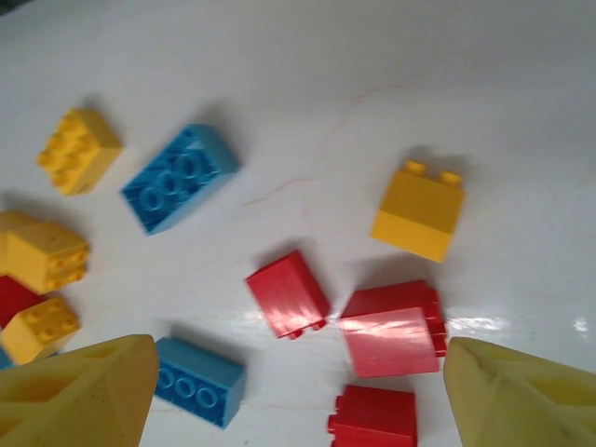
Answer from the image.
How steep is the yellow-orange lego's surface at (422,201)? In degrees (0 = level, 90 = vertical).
48°.
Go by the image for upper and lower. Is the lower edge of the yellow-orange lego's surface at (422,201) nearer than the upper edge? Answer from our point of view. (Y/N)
Y
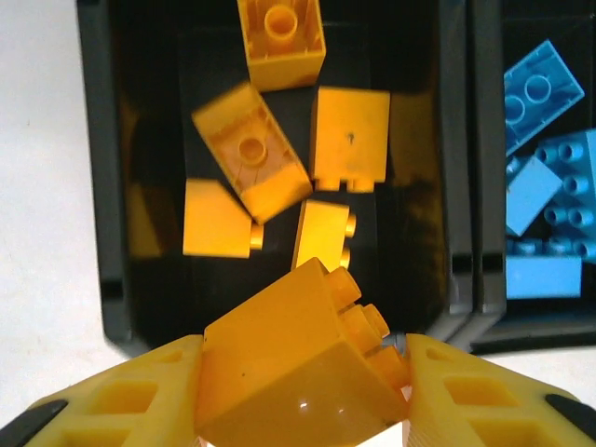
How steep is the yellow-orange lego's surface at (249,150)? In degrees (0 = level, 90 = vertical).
2°.
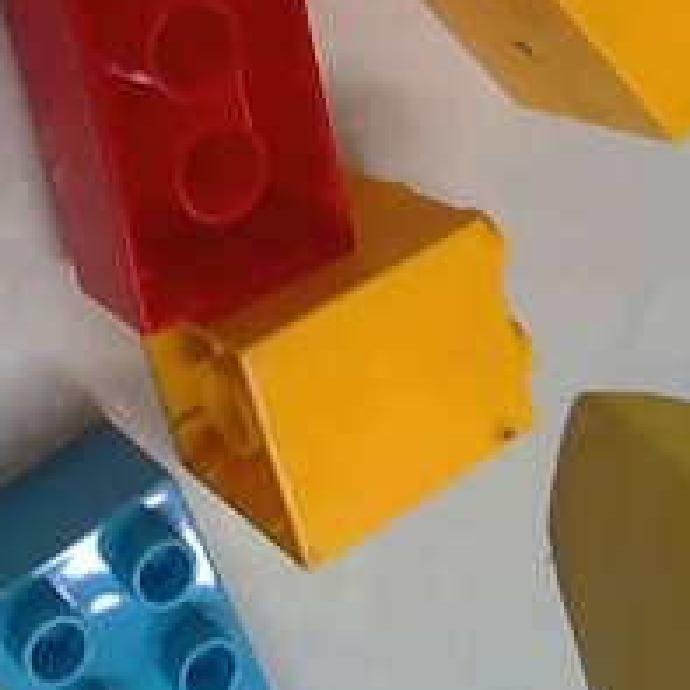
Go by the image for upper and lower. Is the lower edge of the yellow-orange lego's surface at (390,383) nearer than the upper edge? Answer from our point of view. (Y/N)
N
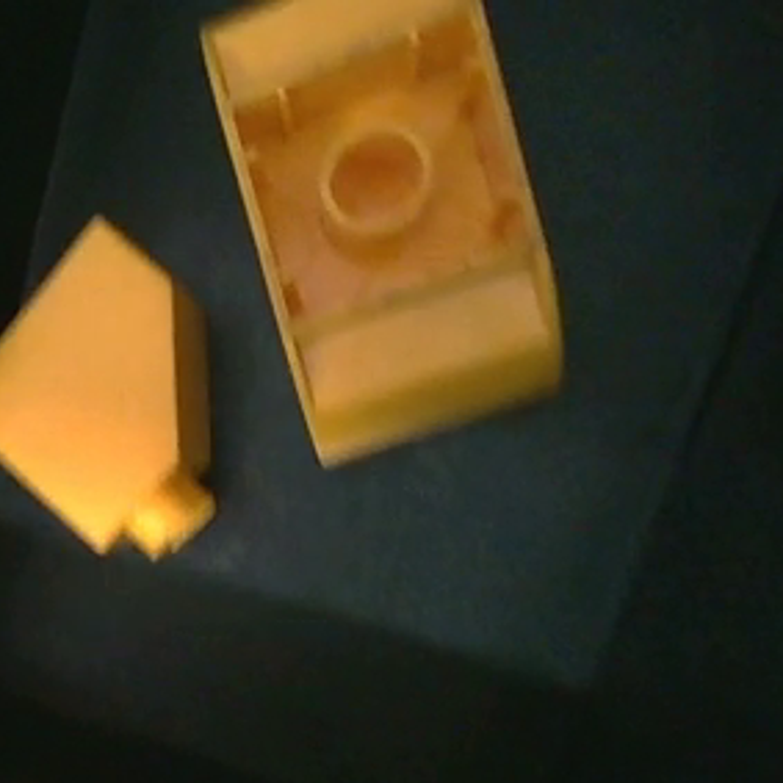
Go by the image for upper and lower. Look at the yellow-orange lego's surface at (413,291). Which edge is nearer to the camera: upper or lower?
Lower.
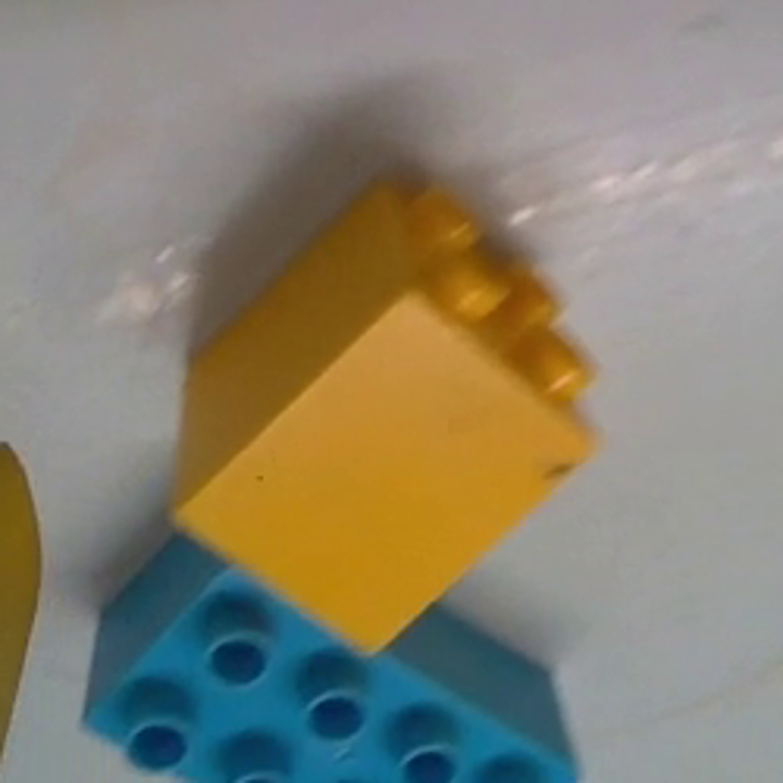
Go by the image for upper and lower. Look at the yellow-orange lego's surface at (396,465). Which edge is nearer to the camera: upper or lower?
Upper.
